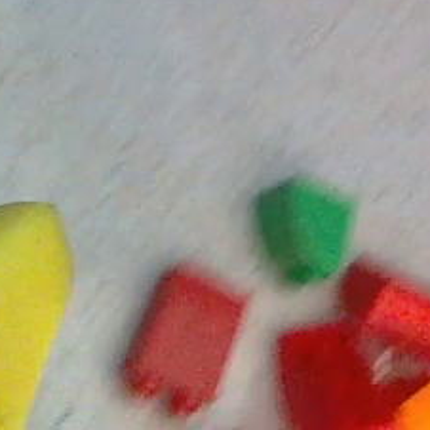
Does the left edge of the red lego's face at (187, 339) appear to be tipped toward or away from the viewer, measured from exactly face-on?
Toward

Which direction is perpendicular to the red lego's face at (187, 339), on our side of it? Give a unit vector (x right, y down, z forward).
x=0.45, y=-0.20, z=-0.87

